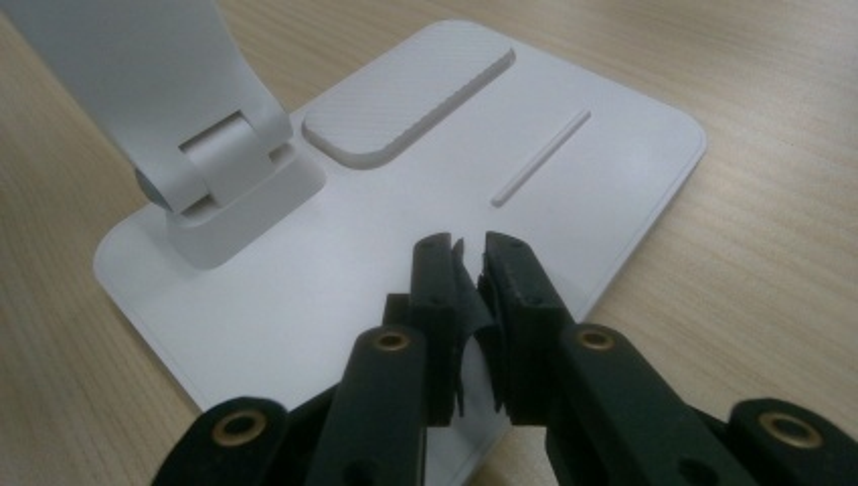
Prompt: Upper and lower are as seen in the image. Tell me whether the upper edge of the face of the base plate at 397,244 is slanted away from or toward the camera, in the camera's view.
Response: Away from the camera

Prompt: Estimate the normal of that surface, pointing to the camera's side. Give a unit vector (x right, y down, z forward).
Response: [-0.03, -0.57, -0.82]

